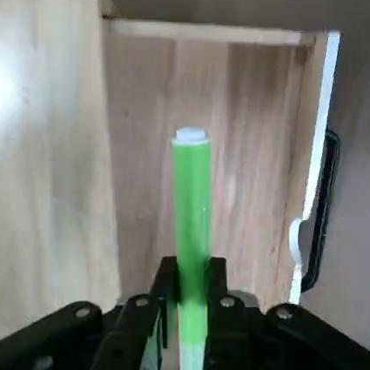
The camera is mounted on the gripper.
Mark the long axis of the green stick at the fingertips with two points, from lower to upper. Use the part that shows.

(193,369) and (189,128)

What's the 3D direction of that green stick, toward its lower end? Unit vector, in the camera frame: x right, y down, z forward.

(0.02, 0.98, 0.18)

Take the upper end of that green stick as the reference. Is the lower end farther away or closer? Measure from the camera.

farther away

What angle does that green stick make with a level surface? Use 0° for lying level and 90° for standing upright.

7 degrees

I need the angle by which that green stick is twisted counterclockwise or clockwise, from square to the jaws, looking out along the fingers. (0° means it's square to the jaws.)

0 degrees

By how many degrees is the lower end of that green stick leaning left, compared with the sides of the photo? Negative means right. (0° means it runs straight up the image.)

-1

